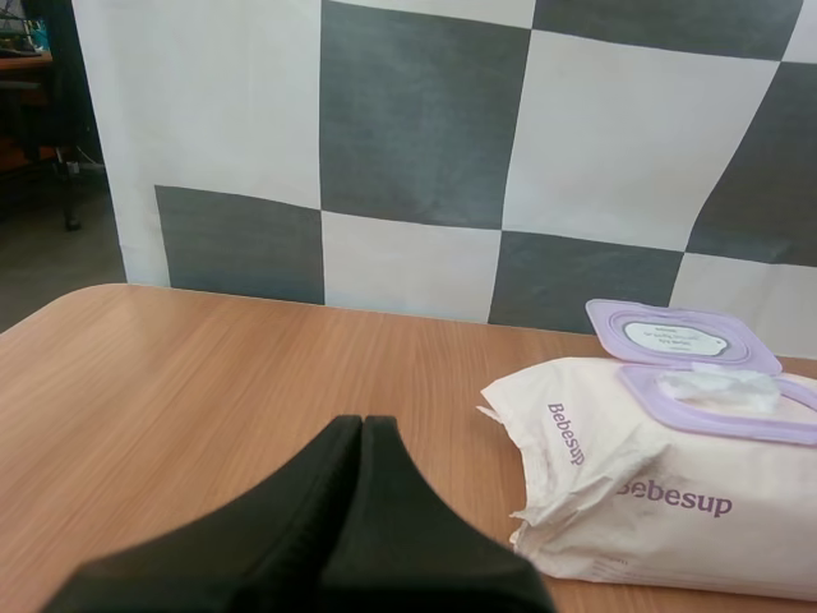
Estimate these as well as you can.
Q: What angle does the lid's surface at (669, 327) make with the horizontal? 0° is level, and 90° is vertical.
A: 3°.
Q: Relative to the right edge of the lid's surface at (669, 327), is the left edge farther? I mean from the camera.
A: No.
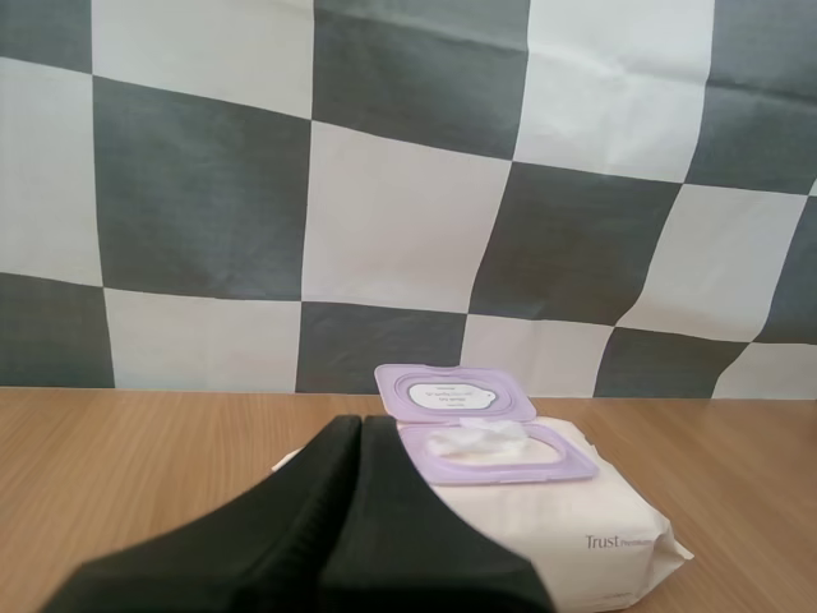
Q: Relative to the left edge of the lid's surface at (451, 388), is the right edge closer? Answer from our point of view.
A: No.
